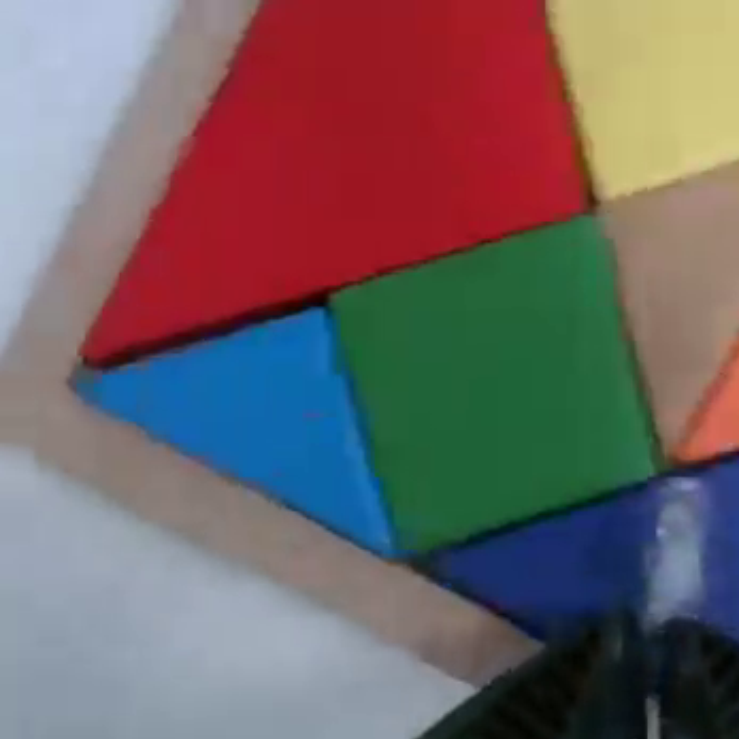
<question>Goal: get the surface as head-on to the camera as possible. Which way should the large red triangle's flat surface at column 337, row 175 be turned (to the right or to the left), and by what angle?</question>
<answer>Turn it 20 degrees right.</answer>
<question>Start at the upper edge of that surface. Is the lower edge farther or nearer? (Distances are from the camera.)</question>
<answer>Nearer.</answer>
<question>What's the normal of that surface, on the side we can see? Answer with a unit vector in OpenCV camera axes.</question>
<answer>(-0.32, -0.09, -0.94)</answer>
